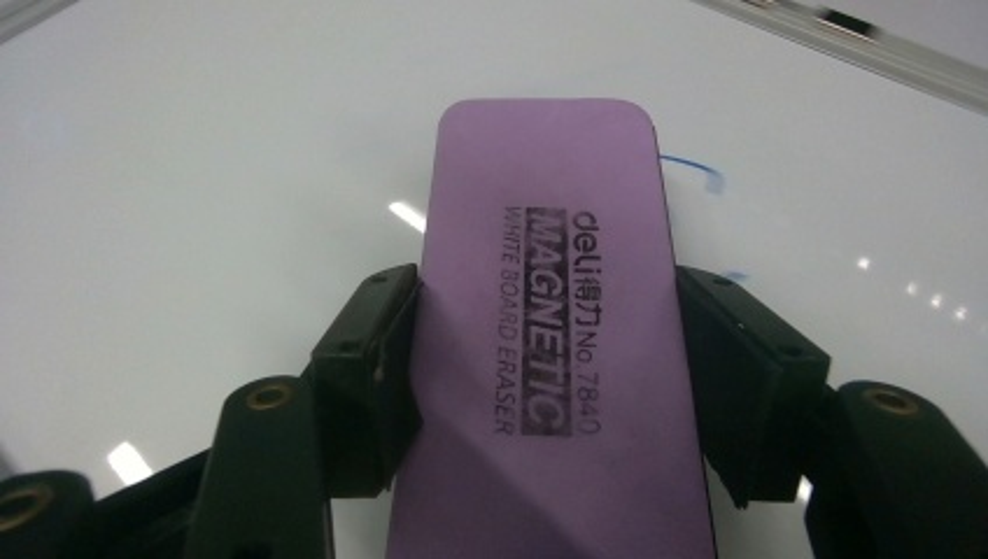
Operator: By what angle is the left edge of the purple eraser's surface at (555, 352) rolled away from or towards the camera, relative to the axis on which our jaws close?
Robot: 4° away.
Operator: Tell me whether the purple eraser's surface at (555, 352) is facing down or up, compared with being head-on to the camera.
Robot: Up.
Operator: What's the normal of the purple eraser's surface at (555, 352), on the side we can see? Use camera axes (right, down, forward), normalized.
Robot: x=-0.06, y=-0.42, z=-0.91
